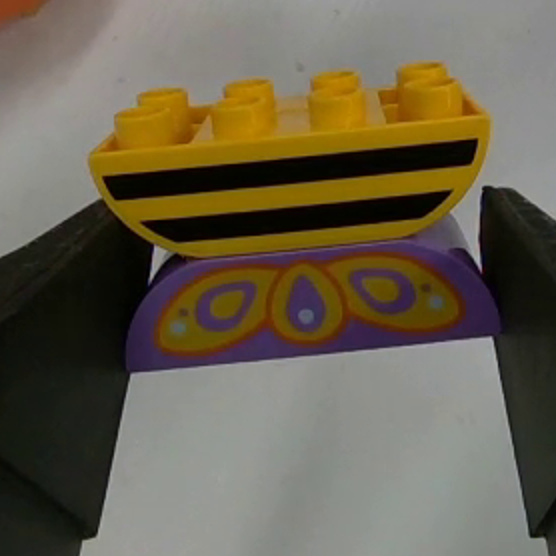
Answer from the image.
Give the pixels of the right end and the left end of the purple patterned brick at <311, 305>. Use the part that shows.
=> <493, 283> and <124, 326>
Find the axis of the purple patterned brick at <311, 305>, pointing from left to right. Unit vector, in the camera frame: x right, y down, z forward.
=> (0.99, -0.11, -0.11)
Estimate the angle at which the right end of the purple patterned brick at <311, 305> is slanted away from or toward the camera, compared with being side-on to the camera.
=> 5° toward the camera.
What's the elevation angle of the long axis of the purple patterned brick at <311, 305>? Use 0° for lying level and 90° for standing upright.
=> 3°.
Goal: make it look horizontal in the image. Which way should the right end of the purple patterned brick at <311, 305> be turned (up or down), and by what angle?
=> Turn it 7° down.
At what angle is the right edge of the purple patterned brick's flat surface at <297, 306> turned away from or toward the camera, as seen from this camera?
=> 3° toward the camera.
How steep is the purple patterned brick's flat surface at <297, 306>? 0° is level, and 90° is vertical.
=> 21°.
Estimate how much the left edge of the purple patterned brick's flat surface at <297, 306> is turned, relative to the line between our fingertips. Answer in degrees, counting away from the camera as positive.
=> -1
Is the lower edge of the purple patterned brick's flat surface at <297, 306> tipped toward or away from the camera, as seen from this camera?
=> Away from the camera.
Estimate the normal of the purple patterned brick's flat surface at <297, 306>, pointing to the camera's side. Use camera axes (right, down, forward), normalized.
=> (-0.07, 0.32, -0.94)
